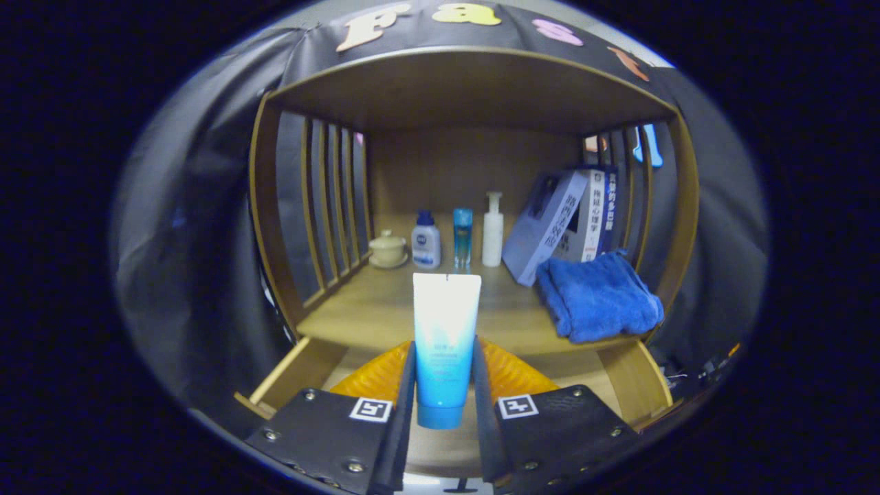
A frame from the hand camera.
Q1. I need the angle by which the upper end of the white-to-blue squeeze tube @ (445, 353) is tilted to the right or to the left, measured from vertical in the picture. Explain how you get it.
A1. Ends: upper (450, 273); lower (440, 430)
Result: 3° right.

